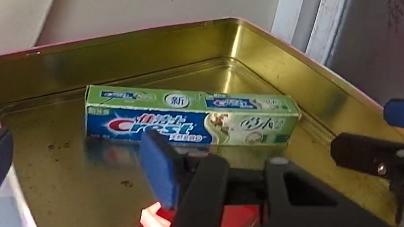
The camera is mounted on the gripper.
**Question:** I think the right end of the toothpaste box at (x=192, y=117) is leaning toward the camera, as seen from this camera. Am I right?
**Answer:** nope

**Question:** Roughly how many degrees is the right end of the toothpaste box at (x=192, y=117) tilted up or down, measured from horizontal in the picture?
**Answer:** 3 degrees down

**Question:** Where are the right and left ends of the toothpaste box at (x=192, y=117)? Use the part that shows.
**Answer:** (x=299, y=121) and (x=84, y=110)

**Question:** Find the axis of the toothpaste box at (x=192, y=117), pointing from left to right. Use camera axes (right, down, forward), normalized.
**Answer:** (0.97, 0.06, 0.23)

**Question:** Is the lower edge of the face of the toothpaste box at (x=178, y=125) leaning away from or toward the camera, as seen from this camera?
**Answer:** away

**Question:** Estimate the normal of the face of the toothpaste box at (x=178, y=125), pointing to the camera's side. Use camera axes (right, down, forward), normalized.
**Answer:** (0.14, 0.61, -0.78)

